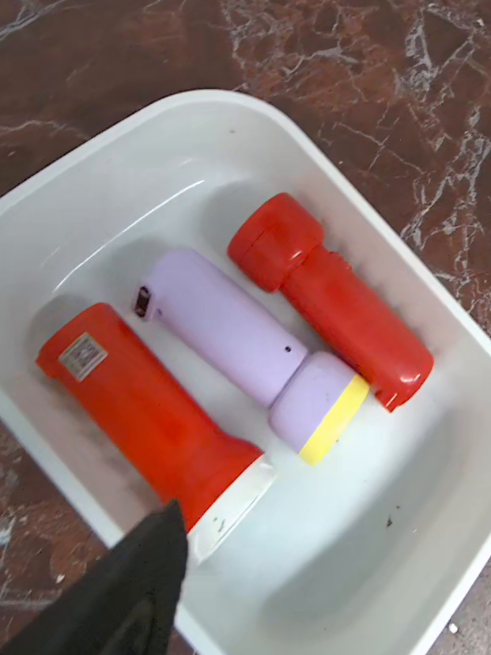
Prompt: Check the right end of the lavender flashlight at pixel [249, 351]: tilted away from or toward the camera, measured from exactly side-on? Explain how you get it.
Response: Ends: right [342, 433]; left [152, 266]
Axis, left to right (right, down, forward): (0.74, 0.63, -0.25)
Result: Toward.

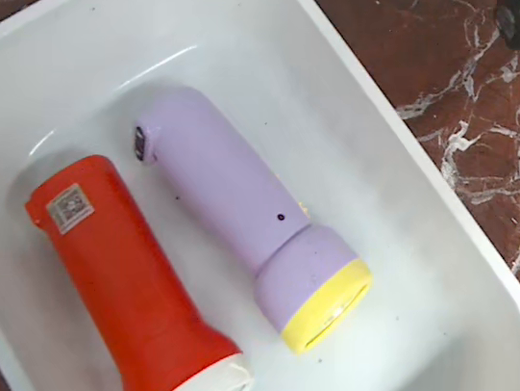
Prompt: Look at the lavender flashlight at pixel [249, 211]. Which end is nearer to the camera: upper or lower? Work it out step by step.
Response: Ends: upper [154, 99]; lower [341, 318]
Axis, lower to upper (right, down, forward): (-0.62, -0.69, 0.37)
Result: Lower.

